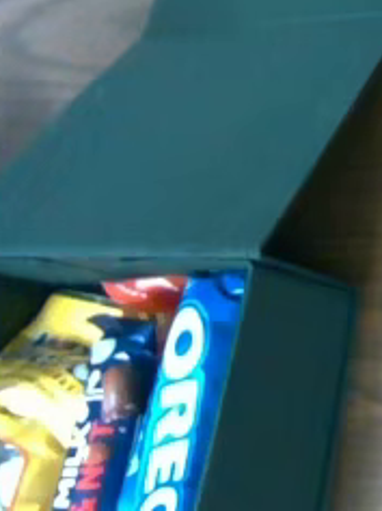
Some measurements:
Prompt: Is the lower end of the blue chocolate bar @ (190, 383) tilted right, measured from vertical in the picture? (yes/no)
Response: no

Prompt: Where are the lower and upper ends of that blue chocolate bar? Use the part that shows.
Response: (155, 510) and (220, 271)

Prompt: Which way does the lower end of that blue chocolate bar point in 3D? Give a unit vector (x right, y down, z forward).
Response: (-0.21, 0.95, -0.23)

